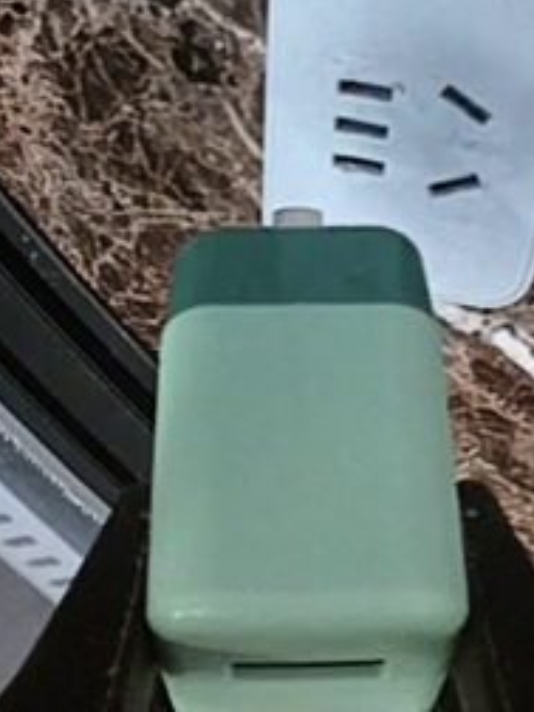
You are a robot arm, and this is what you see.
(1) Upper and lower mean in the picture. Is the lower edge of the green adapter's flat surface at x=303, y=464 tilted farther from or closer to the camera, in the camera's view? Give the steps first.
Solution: Normal (right, down, forward): x=0.02, y=-0.57, z=-0.82
Result: Closer
